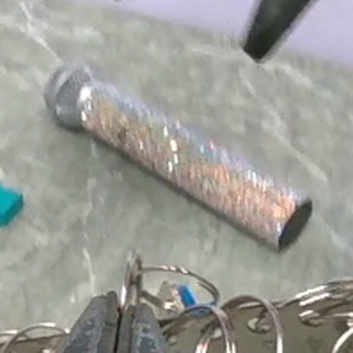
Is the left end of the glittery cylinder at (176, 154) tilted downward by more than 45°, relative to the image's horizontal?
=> no
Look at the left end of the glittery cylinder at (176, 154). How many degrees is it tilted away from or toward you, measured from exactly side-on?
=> 30° away from me
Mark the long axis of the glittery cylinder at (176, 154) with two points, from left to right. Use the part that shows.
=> (50, 79) and (302, 229)
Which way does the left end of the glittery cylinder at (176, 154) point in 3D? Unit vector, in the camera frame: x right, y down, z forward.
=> (-0.76, -0.46, 0.47)
